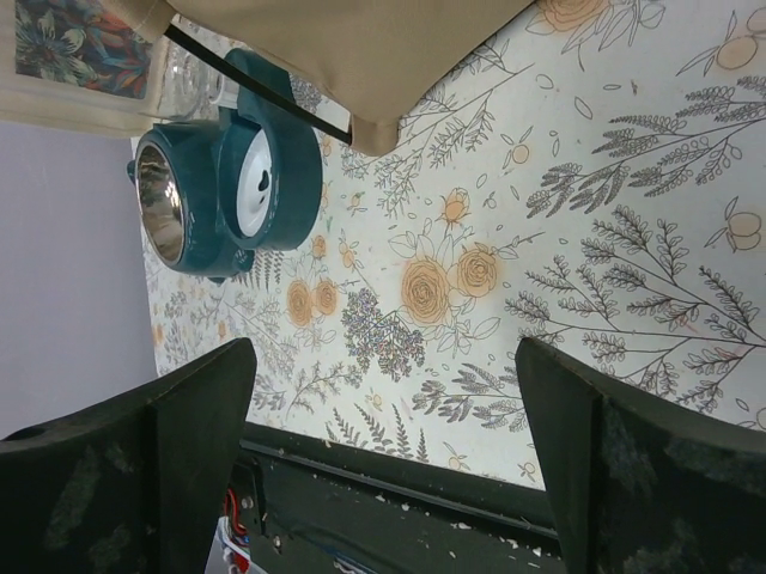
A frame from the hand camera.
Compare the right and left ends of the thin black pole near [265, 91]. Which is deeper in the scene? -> The right end.
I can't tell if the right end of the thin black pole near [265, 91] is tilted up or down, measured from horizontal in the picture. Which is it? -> Down.
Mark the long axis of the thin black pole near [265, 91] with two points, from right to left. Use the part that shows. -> [350, 142] and [165, 32]
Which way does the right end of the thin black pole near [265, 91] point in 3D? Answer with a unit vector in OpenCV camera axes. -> x=0.64, y=0.18, z=0.75
